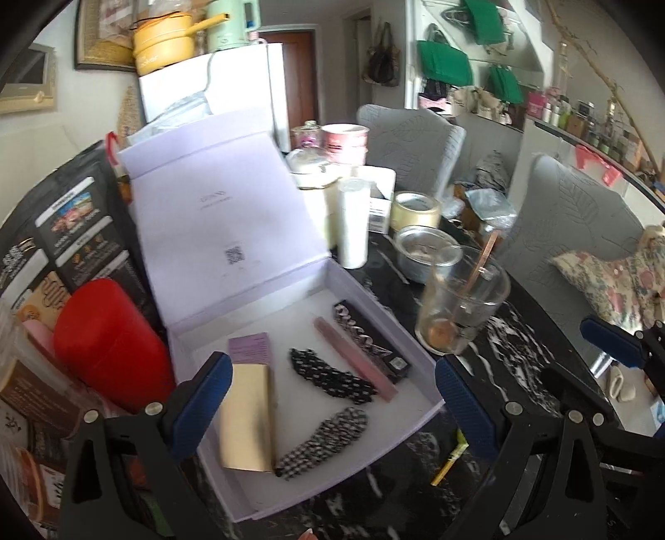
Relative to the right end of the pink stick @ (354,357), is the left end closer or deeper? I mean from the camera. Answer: deeper
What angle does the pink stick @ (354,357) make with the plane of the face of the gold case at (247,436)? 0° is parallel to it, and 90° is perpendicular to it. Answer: 15°
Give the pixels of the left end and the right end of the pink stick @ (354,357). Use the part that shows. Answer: (315,317) and (394,396)
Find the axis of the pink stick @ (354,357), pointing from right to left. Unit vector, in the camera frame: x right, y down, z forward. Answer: [-0.62, -0.50, 0.60]
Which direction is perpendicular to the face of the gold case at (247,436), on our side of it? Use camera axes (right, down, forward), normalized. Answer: [0.09, -0.58, -0.81]
